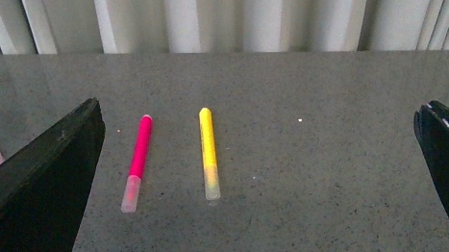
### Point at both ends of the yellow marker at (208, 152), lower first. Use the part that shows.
(213, 199) and (204, 108)

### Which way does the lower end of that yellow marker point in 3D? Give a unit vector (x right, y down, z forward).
x=0.11, y=0.72, z=-0.69

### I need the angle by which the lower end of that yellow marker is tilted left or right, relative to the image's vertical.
5 degrees right

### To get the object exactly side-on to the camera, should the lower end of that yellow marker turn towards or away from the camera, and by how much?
turn it 41 degrees away from the camera

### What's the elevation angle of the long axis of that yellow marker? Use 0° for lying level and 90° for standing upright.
4 degrees

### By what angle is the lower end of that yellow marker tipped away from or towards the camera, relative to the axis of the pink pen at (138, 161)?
3 degrees towards the camera

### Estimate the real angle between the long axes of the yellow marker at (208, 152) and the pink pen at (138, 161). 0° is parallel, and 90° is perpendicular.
7 degrees

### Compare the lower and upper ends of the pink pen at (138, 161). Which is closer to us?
the lower end

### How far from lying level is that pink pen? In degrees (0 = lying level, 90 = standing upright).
7 degrees

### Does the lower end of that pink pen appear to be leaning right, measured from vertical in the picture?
no

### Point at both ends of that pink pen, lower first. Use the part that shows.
(127, 212) and (148, 115)

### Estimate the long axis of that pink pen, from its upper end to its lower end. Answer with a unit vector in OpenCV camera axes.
x=0.00, y=0.76, z=-0.66

